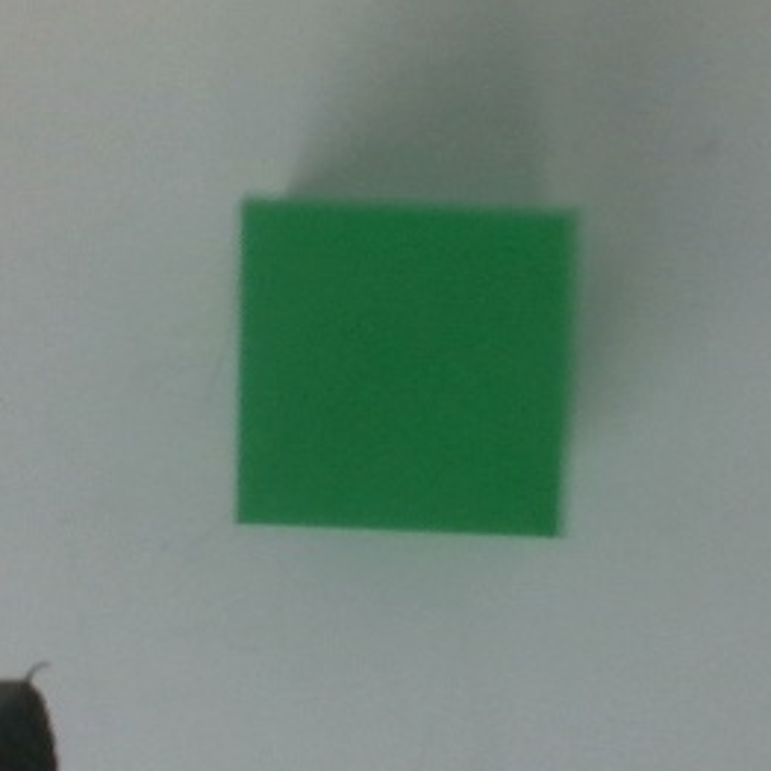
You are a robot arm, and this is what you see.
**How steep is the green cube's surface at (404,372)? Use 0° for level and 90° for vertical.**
1°

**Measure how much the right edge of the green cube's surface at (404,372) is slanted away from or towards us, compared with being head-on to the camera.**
0°

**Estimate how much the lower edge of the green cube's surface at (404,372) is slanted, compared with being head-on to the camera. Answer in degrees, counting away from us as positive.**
4

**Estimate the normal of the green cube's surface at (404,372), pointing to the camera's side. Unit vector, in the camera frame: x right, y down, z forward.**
x=-0.01, y=0.09, z=-1.00

